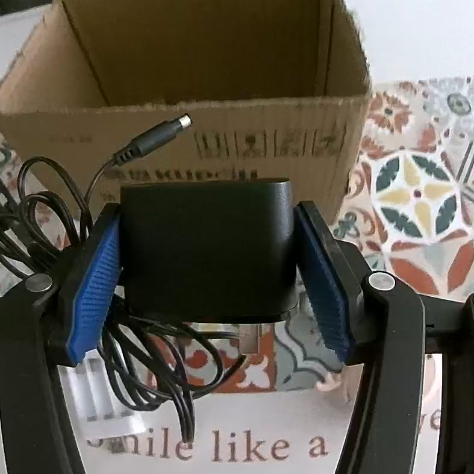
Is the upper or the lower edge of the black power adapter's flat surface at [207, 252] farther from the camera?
the lower edge
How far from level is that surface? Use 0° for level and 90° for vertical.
31 degrees
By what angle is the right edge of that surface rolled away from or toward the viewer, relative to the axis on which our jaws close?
toward the viewer by 8 degrees
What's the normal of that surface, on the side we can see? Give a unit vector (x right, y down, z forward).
x=-0.06, y=0.14, z=-0.99
